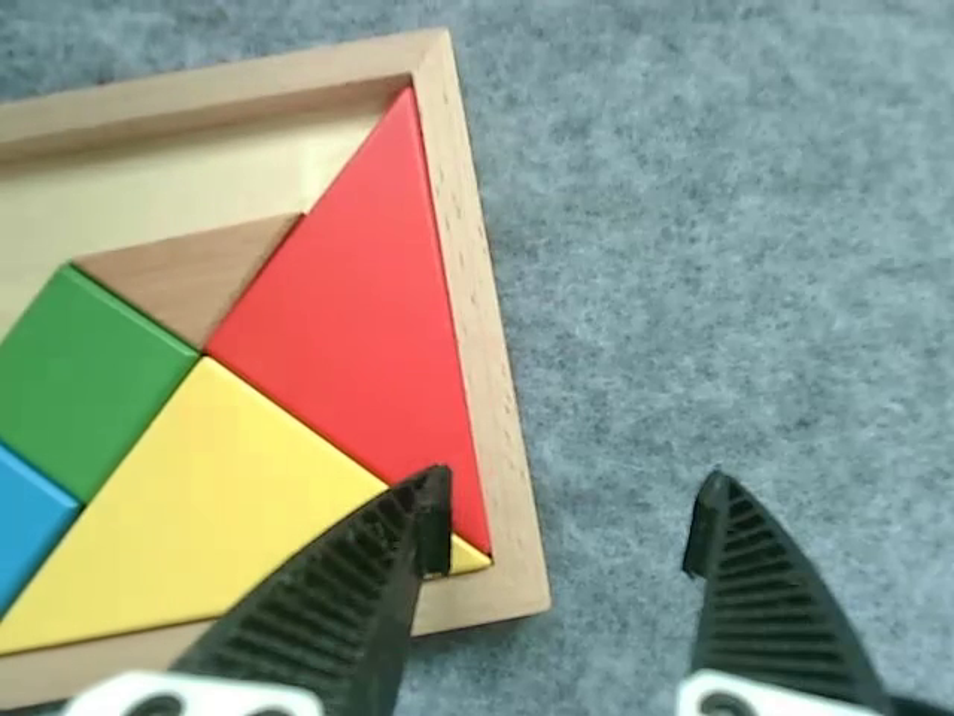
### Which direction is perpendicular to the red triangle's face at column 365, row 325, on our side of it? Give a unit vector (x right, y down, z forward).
x=-0.02, y=-0.16, z=-0.99

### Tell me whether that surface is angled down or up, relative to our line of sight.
Up

